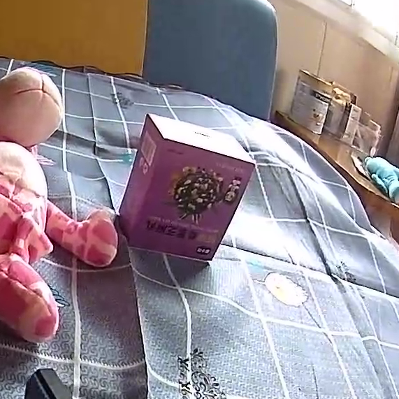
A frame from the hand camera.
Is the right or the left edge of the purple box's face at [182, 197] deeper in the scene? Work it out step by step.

Normal (right, down, forward): (0.31, 0.52, -0.80)
Result: right

